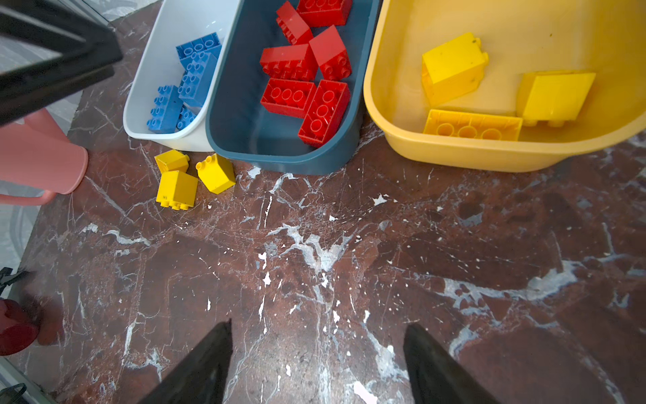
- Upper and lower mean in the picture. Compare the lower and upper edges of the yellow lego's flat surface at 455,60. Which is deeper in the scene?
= upper
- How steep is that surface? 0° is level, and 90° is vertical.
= 1 deg
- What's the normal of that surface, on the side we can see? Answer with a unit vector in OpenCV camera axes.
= [-0.35, -0.22, -0.91]
